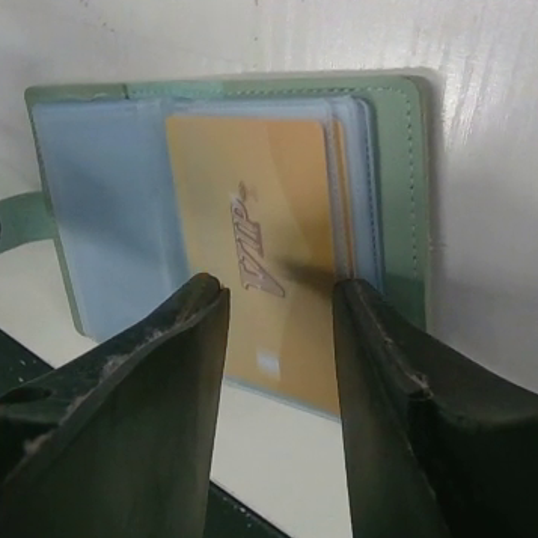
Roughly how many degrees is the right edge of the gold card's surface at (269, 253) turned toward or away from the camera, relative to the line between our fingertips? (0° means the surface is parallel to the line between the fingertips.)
34 deg toward
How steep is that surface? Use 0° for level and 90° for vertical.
1 deg
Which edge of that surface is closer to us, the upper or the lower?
Upper
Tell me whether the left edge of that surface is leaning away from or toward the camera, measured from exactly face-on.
Away
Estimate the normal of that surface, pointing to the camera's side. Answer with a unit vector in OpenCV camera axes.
x=-0.59, y=0.38, z=-0.71
